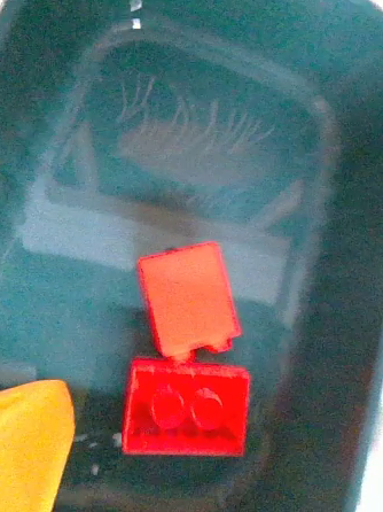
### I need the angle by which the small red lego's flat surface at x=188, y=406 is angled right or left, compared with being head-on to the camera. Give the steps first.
Normal (right, down, forward): (0.13, -0.14, -0.98)
Result: Right by 8°.

